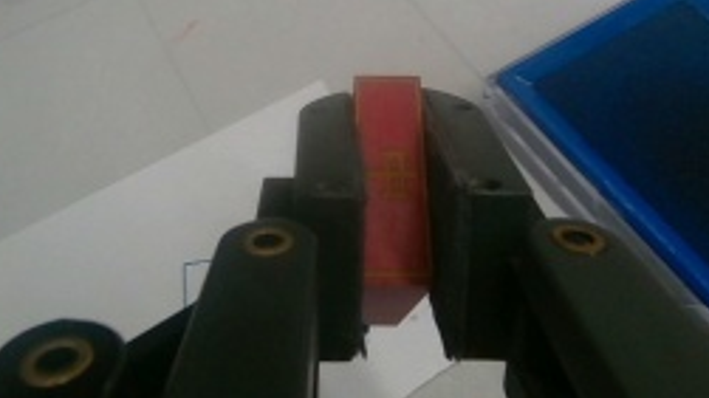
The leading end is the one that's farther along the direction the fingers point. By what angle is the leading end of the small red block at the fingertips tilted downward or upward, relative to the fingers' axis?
41° up
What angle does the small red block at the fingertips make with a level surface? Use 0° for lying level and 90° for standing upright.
1°
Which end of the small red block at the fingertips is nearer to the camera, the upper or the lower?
lower
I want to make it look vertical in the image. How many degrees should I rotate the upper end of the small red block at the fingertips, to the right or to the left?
turn it 4° right
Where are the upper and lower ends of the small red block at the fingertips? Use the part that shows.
(386,76) and (404,323)
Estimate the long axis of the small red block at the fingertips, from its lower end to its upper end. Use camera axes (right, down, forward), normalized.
x=-0.03, y=-0.92, z=0.40
